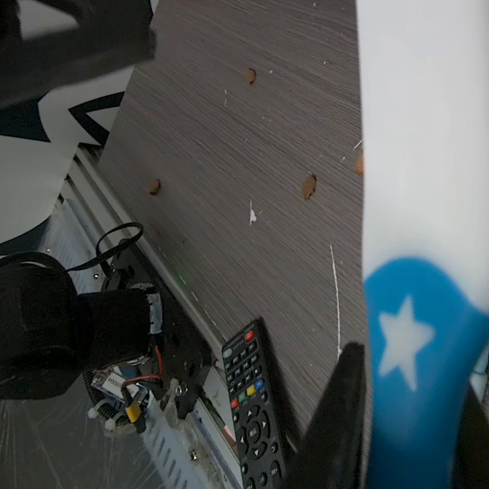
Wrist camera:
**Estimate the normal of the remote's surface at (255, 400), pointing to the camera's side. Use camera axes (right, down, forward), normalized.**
x=-0.77, y=-0.16, z=-0.62

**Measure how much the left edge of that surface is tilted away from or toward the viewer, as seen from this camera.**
49 deg away

